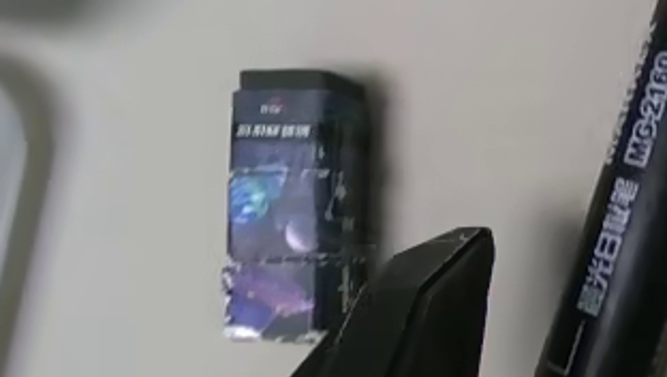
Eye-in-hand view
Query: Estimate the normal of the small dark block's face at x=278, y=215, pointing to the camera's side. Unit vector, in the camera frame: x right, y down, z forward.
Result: (-0.35, -0.09, -0.93)
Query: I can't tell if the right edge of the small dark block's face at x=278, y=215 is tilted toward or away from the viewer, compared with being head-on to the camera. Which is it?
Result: toward
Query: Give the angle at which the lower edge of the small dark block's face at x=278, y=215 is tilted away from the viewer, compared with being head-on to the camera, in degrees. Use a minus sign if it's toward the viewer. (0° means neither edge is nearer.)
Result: -4
